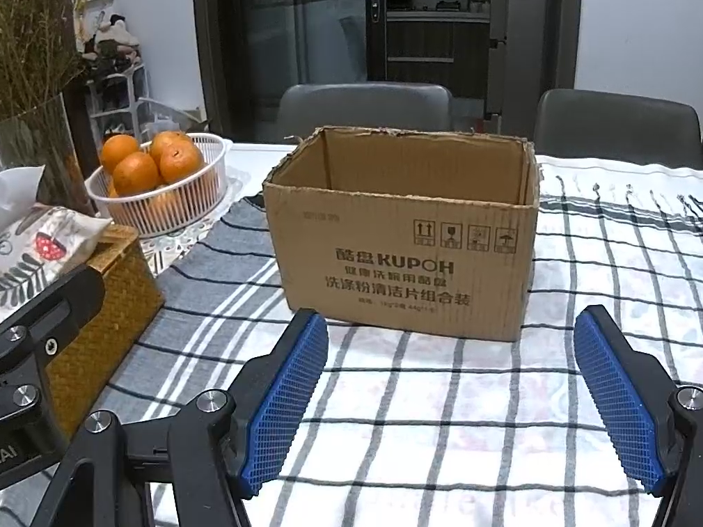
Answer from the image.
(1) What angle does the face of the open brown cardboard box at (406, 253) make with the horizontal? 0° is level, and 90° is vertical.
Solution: 89 degrees.
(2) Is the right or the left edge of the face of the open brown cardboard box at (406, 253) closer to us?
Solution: Right.
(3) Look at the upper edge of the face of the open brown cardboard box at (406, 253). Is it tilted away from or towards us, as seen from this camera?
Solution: Towards.
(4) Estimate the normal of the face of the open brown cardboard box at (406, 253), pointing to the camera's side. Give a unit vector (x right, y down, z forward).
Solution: (-0.32, 0.61, -0.73)
